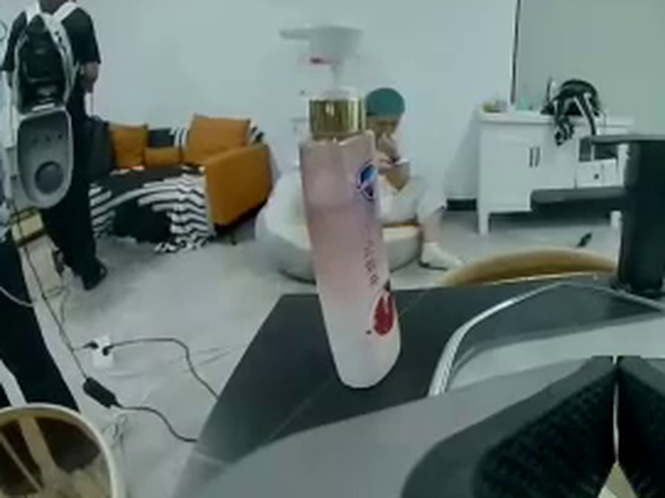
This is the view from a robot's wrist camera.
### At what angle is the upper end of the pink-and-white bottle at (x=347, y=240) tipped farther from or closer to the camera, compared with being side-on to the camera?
Closer to the camera by 21 degrees.

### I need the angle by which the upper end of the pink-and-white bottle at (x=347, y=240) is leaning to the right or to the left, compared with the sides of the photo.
To the left by 8 degrees.

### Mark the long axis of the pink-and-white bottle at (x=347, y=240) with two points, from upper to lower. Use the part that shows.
(x=336, y=94) and (x=376, y=385)

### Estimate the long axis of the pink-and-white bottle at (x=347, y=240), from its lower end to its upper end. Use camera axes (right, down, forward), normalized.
[-0.14, -0.93, -0.33]

